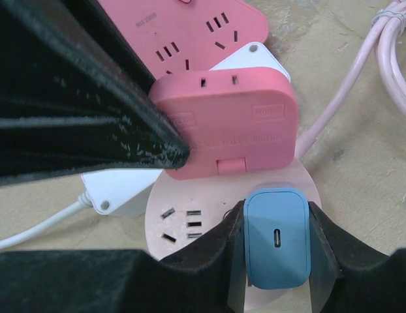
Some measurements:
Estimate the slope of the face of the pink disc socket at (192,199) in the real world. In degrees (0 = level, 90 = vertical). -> 19°
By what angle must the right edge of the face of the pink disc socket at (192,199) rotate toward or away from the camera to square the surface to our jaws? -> turn it 4° toward the camera
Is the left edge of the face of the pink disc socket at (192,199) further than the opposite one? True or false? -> true
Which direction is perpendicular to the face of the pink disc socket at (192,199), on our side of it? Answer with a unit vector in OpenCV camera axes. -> (-0.20, -0.07, -0.98)
